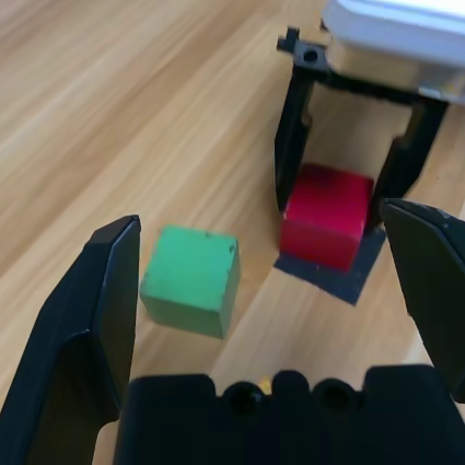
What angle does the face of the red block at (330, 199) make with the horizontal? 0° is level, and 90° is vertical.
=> 2 degrees
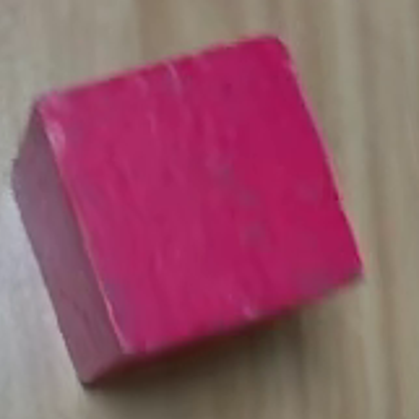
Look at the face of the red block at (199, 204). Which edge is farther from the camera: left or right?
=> right
